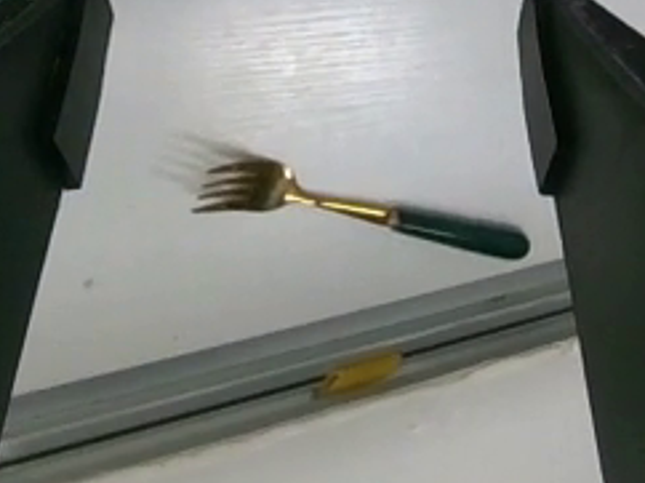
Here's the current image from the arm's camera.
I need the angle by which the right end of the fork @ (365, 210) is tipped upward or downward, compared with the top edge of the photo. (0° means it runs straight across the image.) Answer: 13 degrees downward
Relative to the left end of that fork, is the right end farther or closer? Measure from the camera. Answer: Farther
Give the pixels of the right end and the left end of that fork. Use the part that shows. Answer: (529, 248) and (204, 173)
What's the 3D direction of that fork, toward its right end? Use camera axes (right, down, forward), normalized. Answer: (0.85, 0.18, 0.50)
